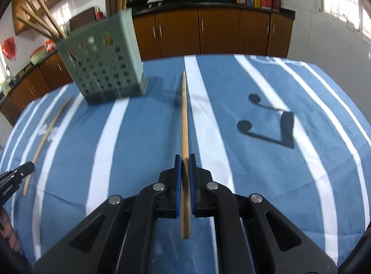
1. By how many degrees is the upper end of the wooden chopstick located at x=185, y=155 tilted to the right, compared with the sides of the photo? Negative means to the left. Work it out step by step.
Ends: upper x=183, y=71; lower x=186, y=238
Result: -1
